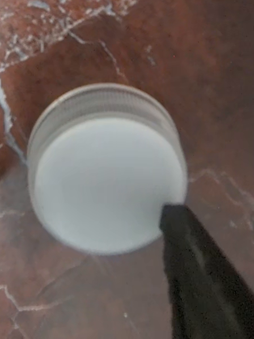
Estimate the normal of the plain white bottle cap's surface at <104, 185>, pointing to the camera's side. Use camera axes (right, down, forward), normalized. x=0.10, y=0.57, z=-0.82
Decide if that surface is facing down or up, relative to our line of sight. down
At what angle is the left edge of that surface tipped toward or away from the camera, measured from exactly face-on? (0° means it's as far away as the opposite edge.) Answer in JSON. {"direction": "toward", "degrees": 4}
